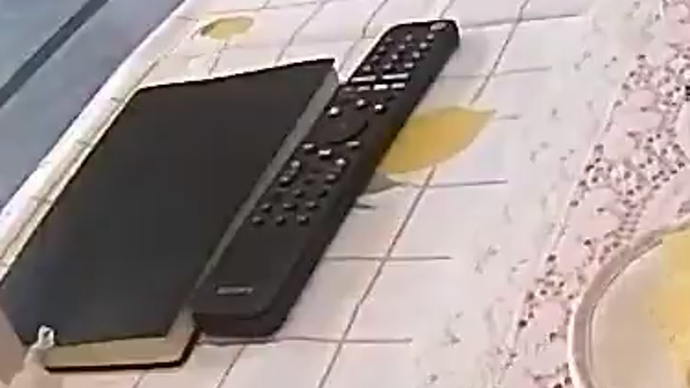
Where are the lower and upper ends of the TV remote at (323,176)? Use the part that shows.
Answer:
(217,345) and (439,12)
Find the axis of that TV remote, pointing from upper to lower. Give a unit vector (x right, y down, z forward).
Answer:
[-0.42, 0.60, -0.68]
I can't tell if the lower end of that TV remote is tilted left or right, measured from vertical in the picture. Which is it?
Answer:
left
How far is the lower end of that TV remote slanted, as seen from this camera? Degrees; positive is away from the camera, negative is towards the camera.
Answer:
-44
